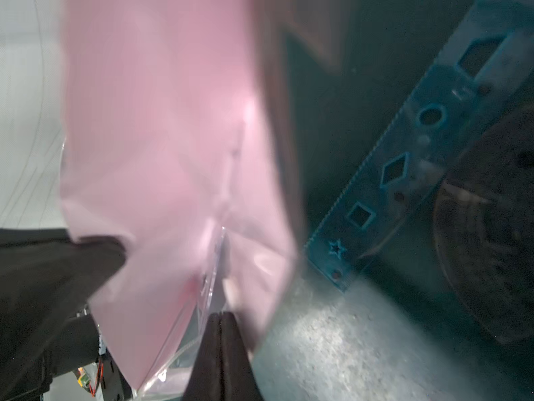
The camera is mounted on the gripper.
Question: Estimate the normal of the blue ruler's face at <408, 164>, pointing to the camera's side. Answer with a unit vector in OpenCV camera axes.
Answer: x=-0.53, y=-0.09, z=-0.84

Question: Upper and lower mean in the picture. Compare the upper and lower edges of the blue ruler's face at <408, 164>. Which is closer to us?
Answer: the lower edge

